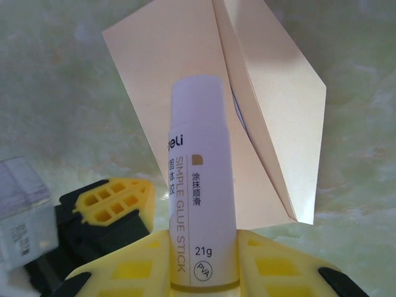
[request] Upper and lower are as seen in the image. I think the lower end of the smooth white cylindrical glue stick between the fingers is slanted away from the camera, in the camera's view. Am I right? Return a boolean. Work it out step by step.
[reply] Ends: lower (204, 290); upper (196, 75)
Axis, upper to lower (right, down, forward): x=0.04, y=0.96, z=-0.29
Result: false
